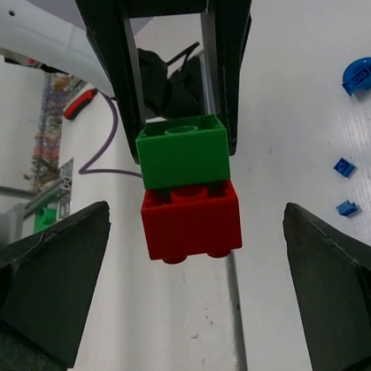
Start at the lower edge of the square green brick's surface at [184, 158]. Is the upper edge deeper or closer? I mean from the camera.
closer

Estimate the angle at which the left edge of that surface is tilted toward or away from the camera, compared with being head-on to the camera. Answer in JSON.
{"direction": "none", "degrees": 0}

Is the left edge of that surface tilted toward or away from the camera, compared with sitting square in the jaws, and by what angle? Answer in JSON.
{"direction": "toward", "degrees": 4}

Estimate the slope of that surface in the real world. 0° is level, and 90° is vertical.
58°

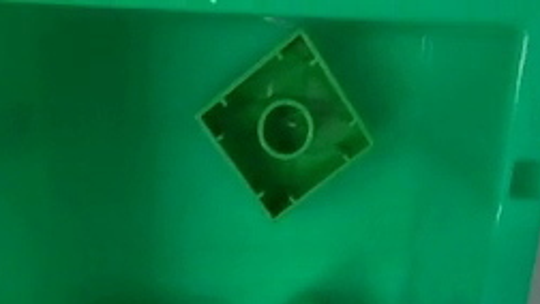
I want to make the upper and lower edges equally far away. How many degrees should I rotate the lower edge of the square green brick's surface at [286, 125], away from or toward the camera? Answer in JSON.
{"turn": "none", "degrees": 0}

